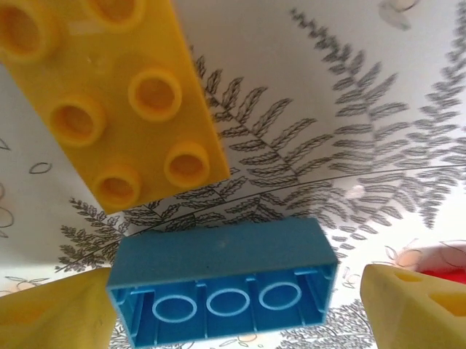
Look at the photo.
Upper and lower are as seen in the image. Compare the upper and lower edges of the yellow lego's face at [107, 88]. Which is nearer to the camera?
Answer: upper
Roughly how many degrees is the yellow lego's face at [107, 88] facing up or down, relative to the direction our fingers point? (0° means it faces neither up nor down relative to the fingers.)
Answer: 5° down
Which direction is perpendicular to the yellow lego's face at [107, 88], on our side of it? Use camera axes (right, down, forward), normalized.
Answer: x=0.11, y=0.51, z=-0.85
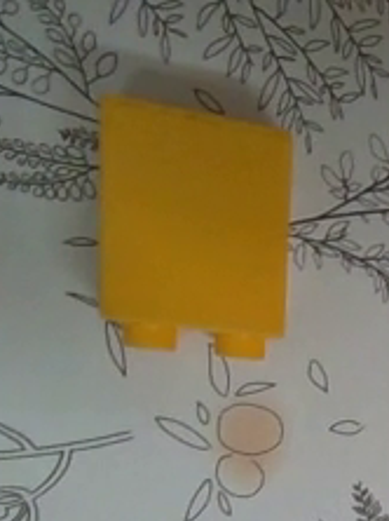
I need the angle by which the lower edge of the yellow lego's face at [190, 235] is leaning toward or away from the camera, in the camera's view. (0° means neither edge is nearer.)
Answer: 6° toward
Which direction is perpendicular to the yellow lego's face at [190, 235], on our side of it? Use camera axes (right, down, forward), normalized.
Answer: x=-0.01, y=-0.08, z=-1.00
